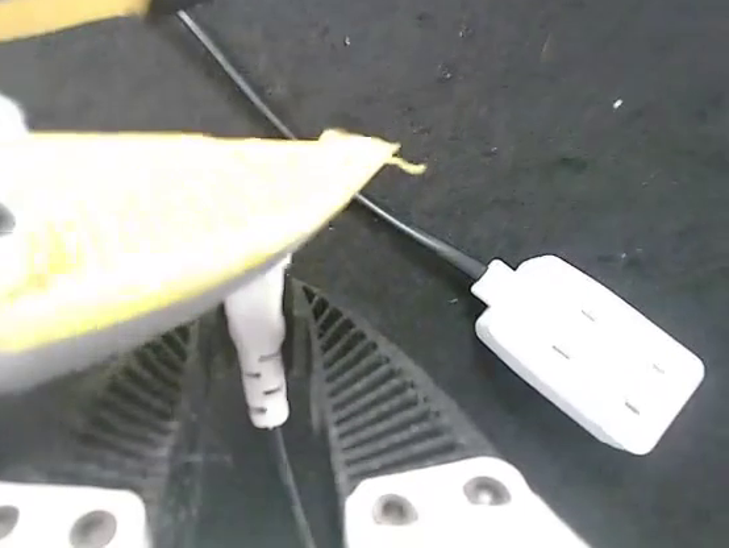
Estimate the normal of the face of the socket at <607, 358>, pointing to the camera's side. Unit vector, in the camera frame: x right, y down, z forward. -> (0.06, -0.13, -0.99)
